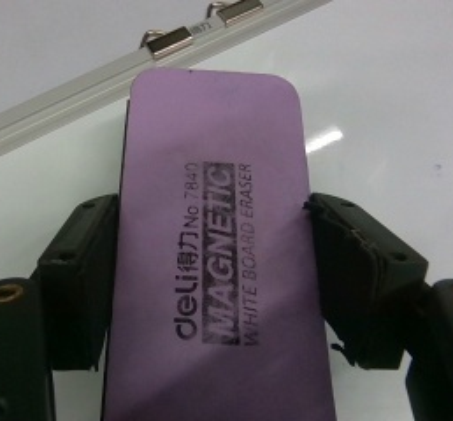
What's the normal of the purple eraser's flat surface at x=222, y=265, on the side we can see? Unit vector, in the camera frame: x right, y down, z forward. (0.17, -0.38, -0.91)
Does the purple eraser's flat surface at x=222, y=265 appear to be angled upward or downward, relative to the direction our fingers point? Upward
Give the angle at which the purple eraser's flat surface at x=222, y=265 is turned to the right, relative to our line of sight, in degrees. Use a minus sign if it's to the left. 10
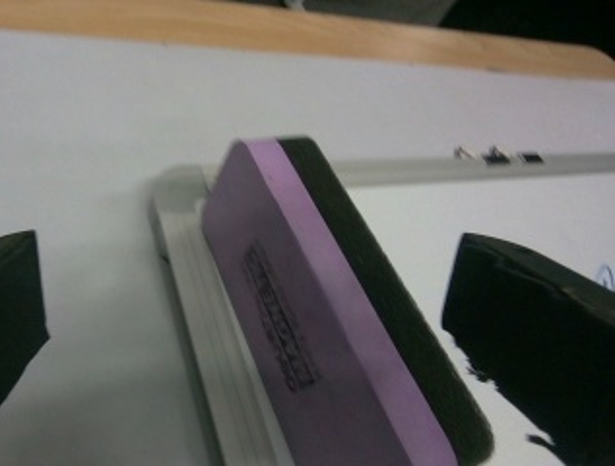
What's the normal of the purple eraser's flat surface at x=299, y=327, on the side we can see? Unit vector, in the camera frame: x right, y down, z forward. (-0.76, 0.11, -0.64)
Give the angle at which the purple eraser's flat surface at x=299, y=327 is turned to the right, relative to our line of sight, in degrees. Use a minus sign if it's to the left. -53
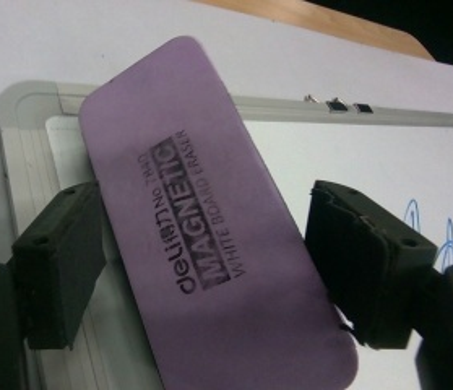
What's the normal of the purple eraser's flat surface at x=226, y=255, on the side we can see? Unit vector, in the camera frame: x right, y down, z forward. (-0.21, -0.18, -0.96)
